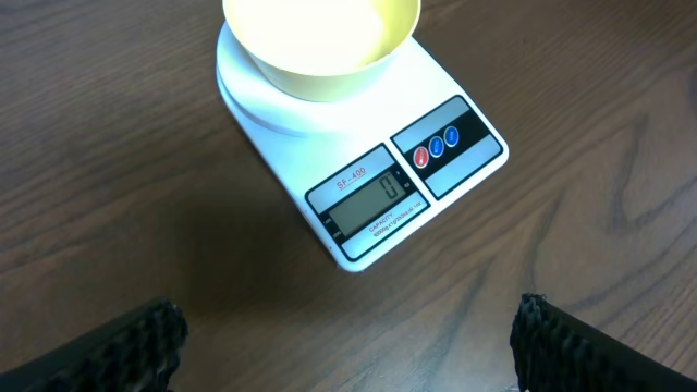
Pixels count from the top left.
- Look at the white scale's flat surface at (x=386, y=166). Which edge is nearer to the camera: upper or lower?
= Lower
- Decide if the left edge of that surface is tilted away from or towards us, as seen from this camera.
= Towards
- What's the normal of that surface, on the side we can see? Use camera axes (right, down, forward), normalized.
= x=0.10, y=-0.26, z=-0.96
